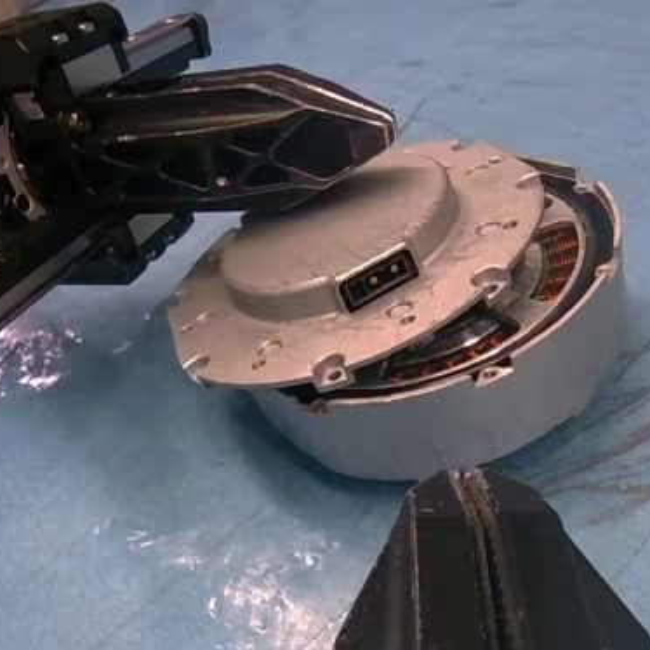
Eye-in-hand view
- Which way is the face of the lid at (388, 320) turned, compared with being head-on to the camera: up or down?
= up
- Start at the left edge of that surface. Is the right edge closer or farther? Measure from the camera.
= closer
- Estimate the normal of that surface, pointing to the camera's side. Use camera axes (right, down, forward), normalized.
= x=-0.38, y=-0.73, z=-0.57
